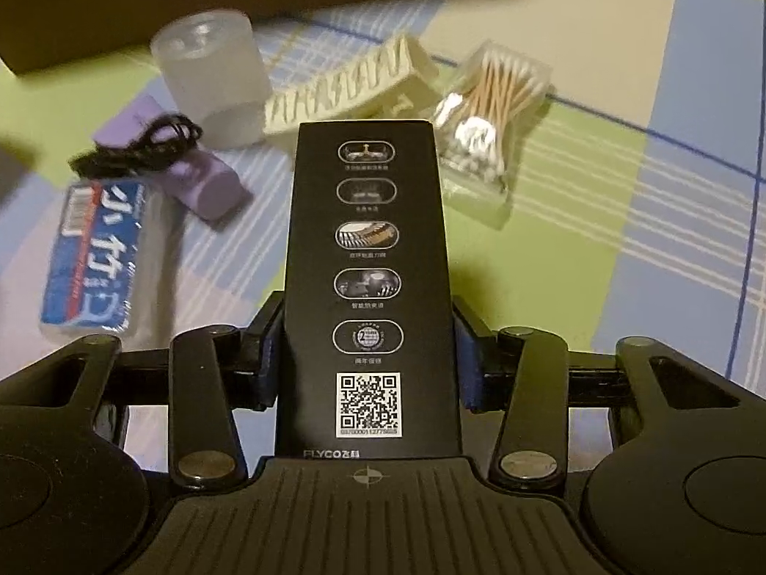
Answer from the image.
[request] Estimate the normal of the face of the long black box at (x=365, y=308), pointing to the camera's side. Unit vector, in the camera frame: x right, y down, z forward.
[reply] [-0.01, -0.49, -0.87]
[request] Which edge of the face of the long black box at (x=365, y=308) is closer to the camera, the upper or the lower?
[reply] the lower edge
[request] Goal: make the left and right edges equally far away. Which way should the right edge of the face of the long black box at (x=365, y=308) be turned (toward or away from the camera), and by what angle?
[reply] turn it away from the camera by 2 degrees
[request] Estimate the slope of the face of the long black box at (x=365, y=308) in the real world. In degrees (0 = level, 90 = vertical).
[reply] 11 degrees
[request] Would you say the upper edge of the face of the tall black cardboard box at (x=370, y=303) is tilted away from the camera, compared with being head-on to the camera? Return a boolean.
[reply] true
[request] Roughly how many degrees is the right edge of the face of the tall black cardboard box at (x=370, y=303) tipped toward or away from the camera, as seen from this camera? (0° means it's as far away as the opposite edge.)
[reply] toward the camera by 2 degrees
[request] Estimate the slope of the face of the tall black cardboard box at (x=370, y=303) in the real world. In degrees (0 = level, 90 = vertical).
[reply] 11 degrees
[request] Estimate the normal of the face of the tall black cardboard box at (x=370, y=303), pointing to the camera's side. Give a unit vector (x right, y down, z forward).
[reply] [-0.01, -0.49, -0.87]
